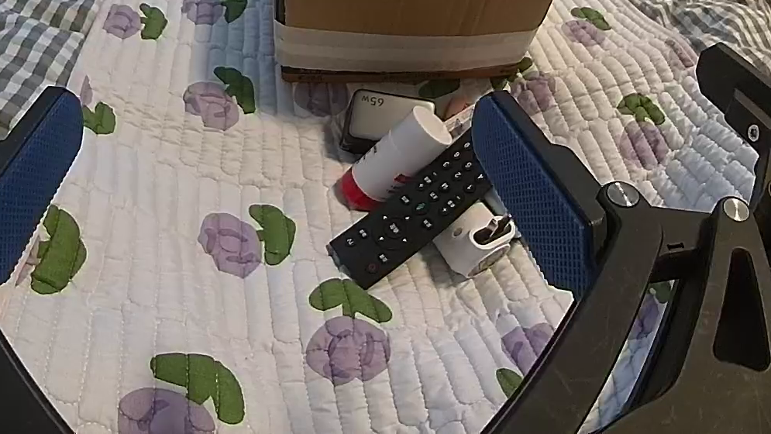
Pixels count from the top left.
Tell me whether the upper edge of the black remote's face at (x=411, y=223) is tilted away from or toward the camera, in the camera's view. Away from the camera.
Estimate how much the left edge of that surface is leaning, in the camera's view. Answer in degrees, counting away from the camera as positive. 7
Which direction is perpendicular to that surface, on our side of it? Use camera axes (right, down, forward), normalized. [-0.16, -0.25, -0.95]
